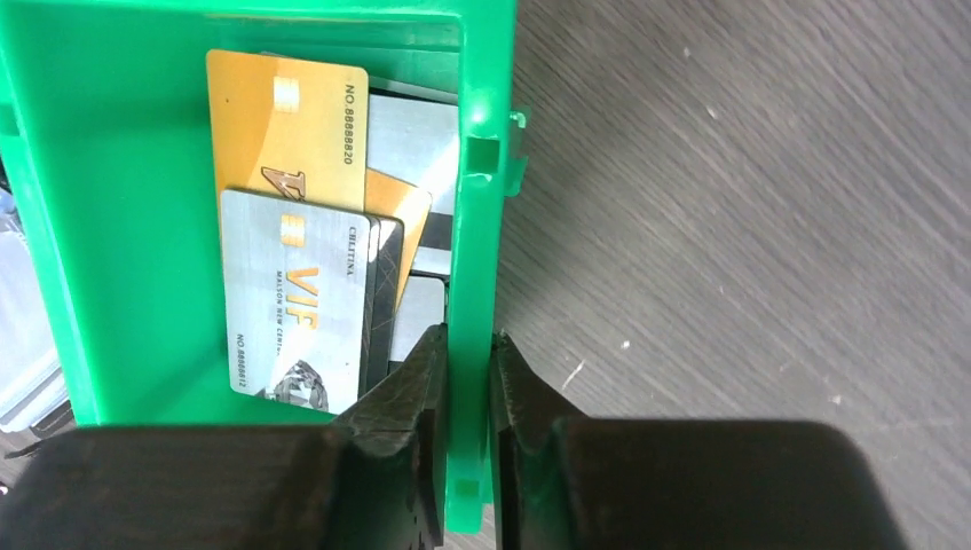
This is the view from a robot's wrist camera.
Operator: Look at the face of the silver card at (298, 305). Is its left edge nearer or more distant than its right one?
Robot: more distant
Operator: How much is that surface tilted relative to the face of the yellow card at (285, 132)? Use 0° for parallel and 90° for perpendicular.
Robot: 1 degree
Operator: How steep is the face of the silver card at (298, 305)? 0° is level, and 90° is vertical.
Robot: 1 degree
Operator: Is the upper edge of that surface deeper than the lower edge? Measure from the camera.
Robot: no
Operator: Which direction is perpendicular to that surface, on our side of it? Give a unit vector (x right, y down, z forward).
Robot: x=-0.11, y=0.33, z=-0.94
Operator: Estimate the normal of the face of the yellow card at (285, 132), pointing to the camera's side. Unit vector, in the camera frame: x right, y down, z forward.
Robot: x=-0.11, y=0.33, z=-0.94
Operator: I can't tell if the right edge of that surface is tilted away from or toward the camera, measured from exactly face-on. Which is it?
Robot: toward
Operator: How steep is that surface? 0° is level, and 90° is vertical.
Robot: 0 degrees
